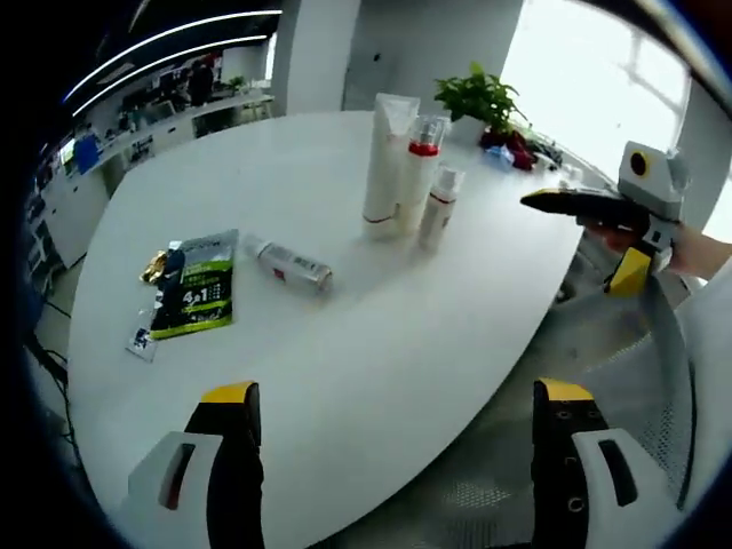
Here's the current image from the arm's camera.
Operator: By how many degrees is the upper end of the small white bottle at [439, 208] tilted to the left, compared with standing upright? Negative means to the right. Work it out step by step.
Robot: Ends: upper [452, 168]; lower [425, 249]
Axis, lower to upper (right, down, forward): [0.12, -0.73, -0.68]
Up: [0.10, -0.68, -0.73]
Result: 1
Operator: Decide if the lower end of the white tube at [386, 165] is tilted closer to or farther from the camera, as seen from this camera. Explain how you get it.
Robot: Ends: lower [374, 238]; upper [399, 94]
Axis, upper to lower (right, down, forward): [-0.09, 0.70, 0.71]
Result: Farther from the camera.
